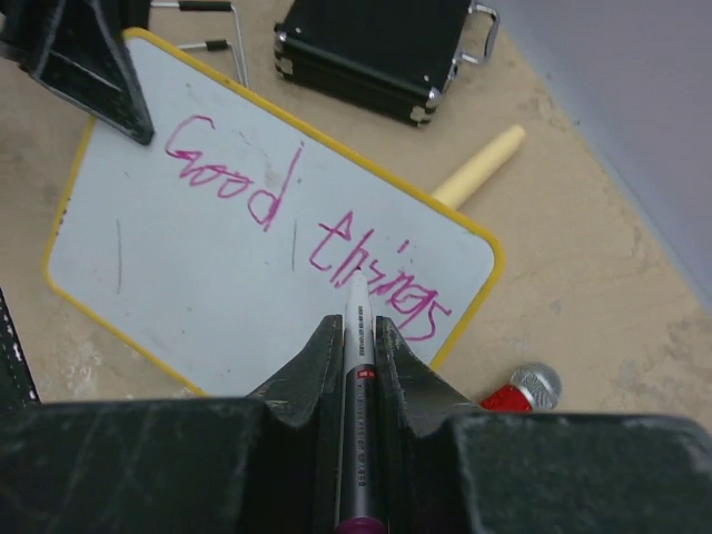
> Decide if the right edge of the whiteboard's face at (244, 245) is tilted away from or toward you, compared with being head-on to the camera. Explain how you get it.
Normal (right, down, forward): [-0.26, 0.15, -0.95]
Result: toward
